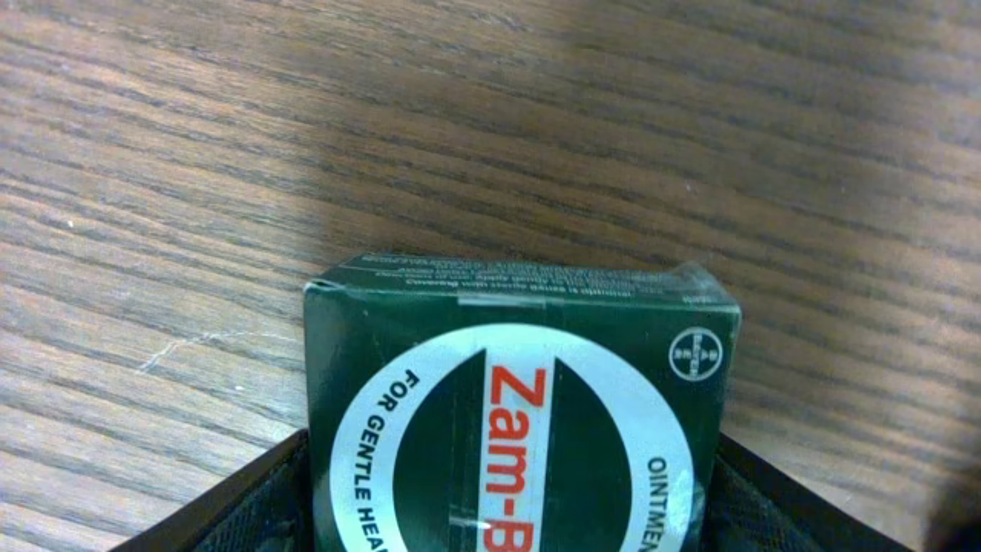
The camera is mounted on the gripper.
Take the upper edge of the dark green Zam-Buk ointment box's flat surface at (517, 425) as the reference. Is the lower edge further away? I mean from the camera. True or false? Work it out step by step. Normal (right, down, forward): (-0.02, 0.18, -0.98)
Result: true
